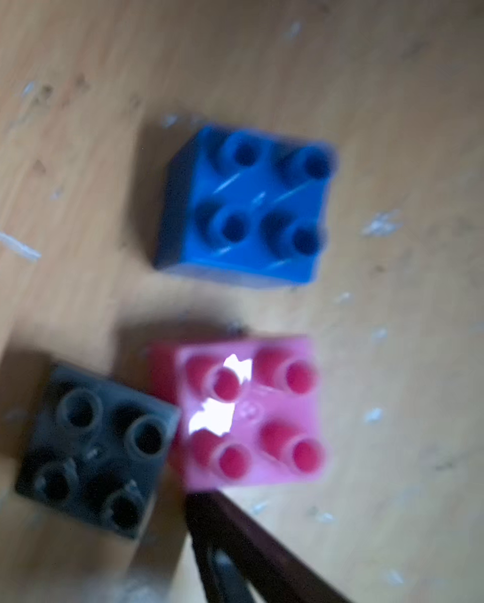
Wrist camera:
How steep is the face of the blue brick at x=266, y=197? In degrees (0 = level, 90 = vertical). 3 deg
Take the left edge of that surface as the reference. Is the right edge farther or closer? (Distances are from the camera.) farther
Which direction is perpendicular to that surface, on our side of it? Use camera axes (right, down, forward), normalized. x=0.51, y=-0.05, z=-0.86
